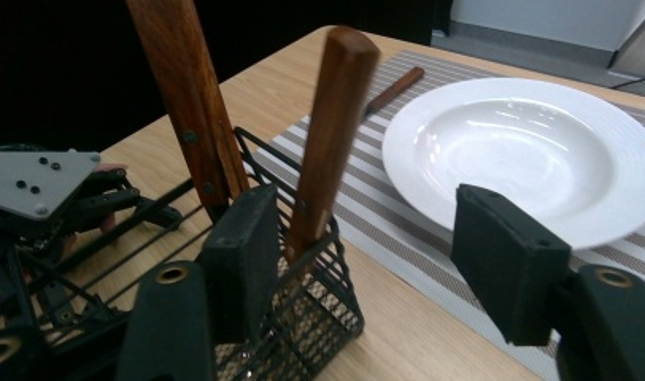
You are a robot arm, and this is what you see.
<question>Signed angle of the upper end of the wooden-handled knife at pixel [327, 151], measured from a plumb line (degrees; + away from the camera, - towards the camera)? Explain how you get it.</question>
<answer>Ends: upper [357, 30]; lower [299, 264]
Axis, lower to upper (right, down, forward): [0.19, -0.73, -0.66]
Up: [-0.19, -0.69, -0.70]
Result: -1</answer>
